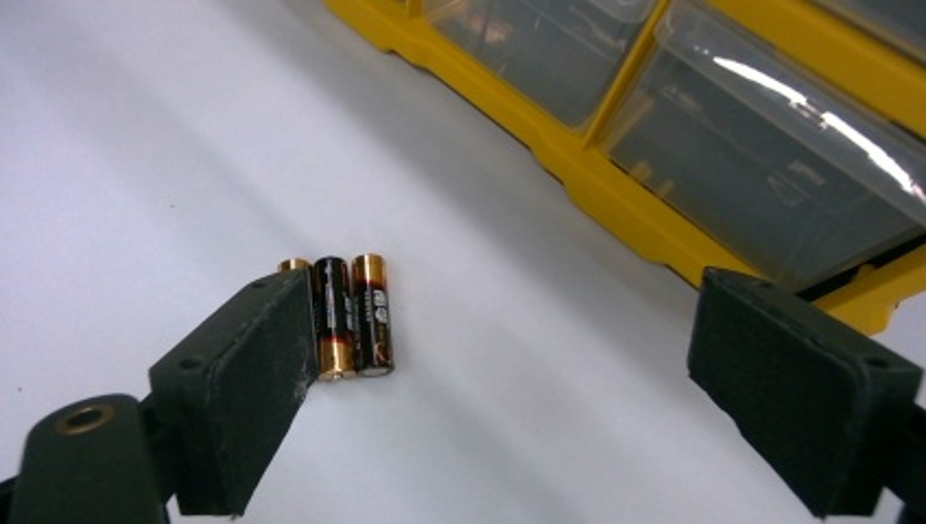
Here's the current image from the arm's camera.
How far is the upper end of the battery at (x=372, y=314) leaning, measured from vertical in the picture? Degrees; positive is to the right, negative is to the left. -3
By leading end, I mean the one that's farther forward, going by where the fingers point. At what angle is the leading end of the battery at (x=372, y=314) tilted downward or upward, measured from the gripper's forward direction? 46 deg upward
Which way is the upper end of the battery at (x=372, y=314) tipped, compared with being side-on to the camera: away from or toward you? Away from me
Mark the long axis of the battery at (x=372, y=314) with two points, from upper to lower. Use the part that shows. (x=368, y=254) and (x=375, y=375)
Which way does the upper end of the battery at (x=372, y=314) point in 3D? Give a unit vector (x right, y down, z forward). [-0.14, -0.89, 0.43]
